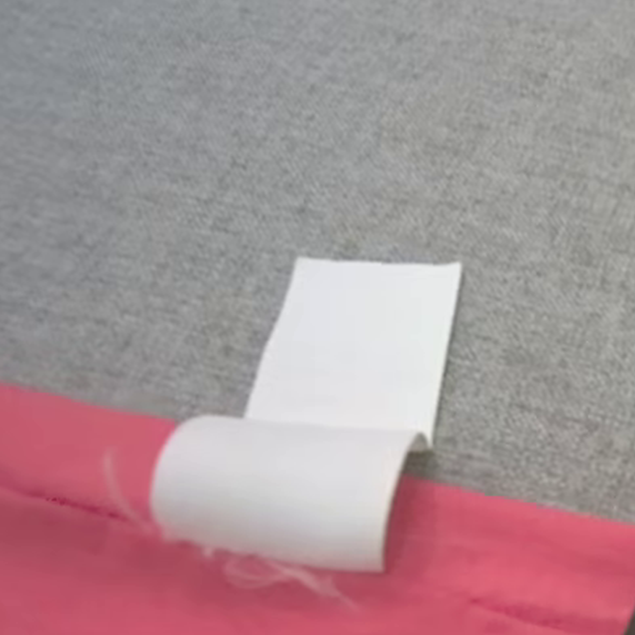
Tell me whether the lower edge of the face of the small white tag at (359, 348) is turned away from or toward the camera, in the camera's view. toward
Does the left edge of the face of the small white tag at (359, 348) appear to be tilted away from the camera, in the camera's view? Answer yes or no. yes
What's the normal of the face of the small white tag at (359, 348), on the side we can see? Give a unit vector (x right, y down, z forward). [-0.27, -0.65, -0.71]
